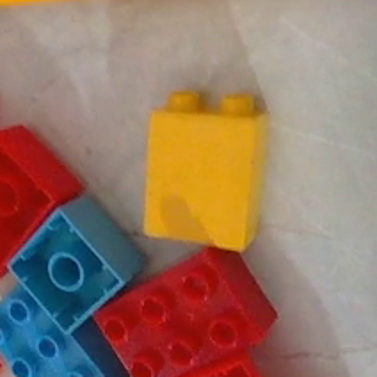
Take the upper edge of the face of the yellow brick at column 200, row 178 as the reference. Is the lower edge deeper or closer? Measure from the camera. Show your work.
Normal (right, down, forward): [-0.33, 0.20, -0.92]
Result: Deeper
